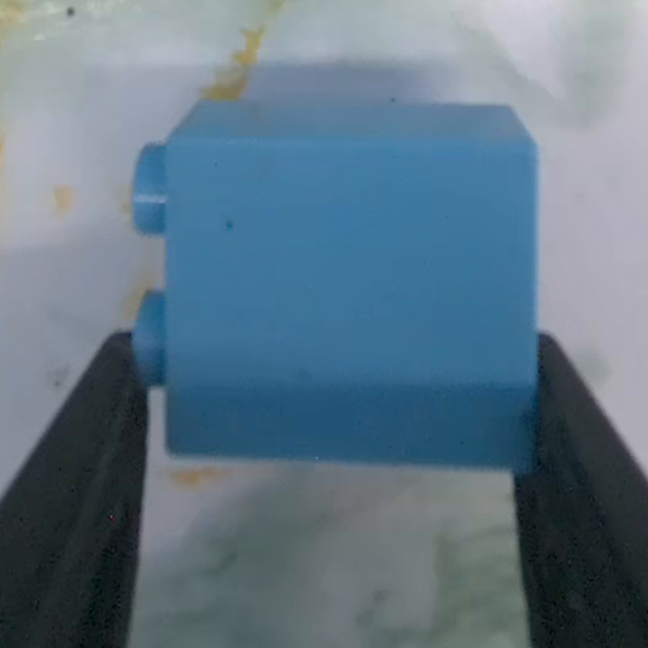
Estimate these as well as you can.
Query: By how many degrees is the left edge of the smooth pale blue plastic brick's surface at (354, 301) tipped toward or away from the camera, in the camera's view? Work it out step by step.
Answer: Normal (right, down, forward): (-0.03, 0.43, -0.90)
Result: 0 degrees
